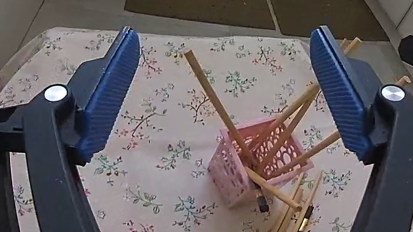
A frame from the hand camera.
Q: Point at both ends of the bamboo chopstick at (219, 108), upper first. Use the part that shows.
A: (186, 51) and (254, 163)
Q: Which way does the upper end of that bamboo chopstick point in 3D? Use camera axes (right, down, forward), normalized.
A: [-0.42, -0.69, -0.59]
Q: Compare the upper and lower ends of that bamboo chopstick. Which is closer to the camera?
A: the upper end
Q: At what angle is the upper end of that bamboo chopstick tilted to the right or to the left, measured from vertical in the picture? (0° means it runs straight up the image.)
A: 31° to the left
